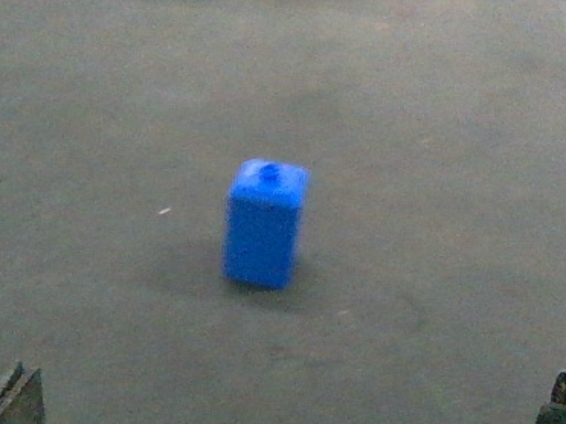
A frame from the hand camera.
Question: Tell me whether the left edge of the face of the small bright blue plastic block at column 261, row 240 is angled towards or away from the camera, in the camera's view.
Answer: away from the camera

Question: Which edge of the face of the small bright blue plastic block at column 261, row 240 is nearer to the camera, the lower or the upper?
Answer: the upper edge

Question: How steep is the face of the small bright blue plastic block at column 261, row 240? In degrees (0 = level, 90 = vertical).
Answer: 89 degrees

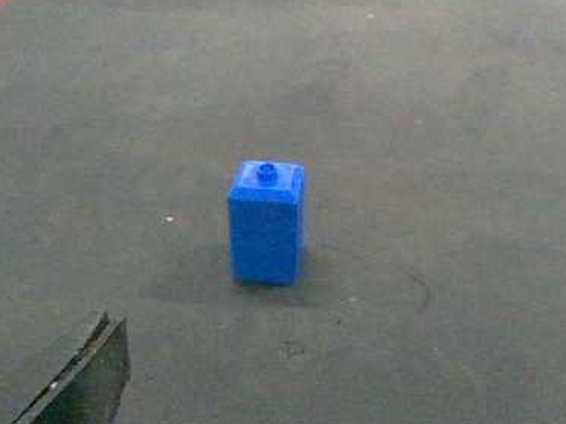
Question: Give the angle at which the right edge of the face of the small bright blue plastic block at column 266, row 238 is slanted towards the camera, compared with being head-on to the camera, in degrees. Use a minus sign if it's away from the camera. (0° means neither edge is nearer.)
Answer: 12

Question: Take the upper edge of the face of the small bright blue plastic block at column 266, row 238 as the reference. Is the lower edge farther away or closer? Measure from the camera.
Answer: farther away

